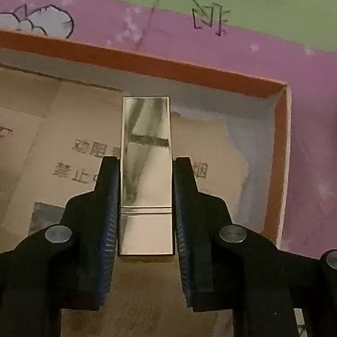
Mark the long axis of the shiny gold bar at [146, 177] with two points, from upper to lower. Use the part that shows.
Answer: [145, 96] and [147, 257]
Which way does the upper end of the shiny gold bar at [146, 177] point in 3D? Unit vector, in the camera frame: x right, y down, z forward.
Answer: (-0.04, -0.96, 0.27)
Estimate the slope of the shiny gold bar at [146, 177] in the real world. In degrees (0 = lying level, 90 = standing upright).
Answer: 3 deg.
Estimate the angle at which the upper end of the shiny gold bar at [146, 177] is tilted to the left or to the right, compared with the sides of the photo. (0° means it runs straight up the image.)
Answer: 1 deg left.
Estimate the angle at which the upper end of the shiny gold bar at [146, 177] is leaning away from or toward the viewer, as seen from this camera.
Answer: 15 deg away.
